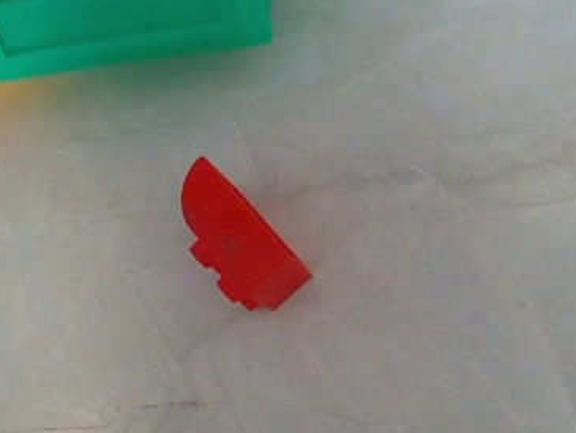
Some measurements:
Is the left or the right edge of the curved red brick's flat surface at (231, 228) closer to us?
Right
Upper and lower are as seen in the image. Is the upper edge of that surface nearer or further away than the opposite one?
Further away
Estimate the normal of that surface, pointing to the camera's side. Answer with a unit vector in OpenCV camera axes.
x=-0.28, y=-0.27, z=-0.92
